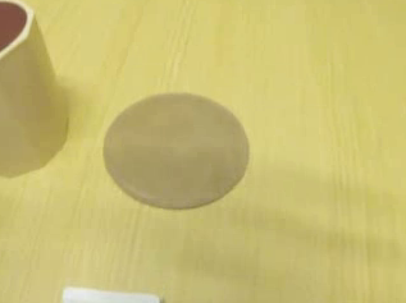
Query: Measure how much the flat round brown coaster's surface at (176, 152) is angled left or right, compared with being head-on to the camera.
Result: Right by 1°.
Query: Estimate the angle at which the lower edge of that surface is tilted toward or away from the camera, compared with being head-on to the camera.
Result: Toward by 34°.
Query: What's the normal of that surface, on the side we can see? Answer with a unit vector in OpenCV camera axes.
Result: [0.07, -0.56, -0.82]
